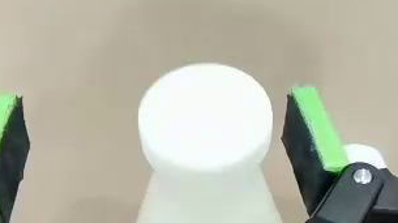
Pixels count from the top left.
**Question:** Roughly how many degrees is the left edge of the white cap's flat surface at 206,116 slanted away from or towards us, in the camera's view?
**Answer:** 1° away

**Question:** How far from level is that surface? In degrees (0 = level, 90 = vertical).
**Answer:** 2°

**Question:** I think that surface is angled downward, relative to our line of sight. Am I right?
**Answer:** no

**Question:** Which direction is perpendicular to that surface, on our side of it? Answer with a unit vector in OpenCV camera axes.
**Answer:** [-0.02, -0.60, -0.80]

